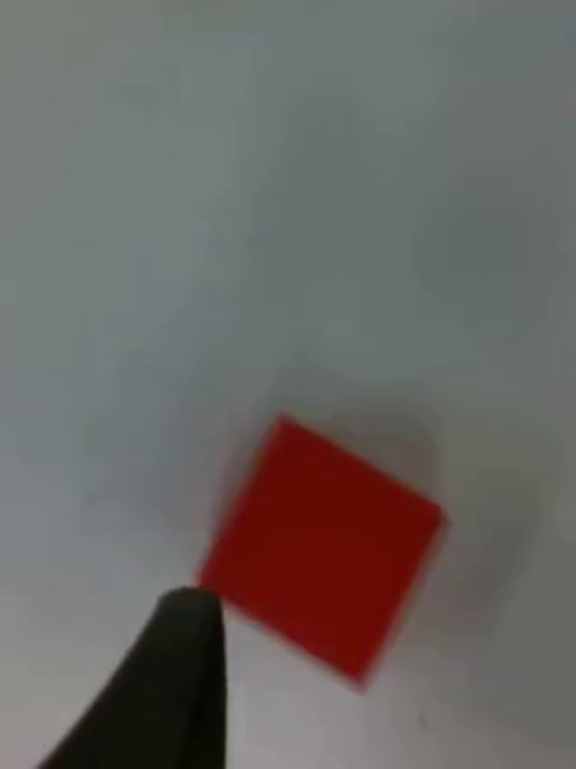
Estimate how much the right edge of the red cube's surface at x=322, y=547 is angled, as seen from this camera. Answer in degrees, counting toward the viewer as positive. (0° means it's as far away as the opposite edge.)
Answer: -1
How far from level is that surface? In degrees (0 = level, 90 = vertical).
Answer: 1 degree
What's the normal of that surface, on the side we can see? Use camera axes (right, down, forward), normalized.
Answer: [-0.01, -0.18, -0.98]
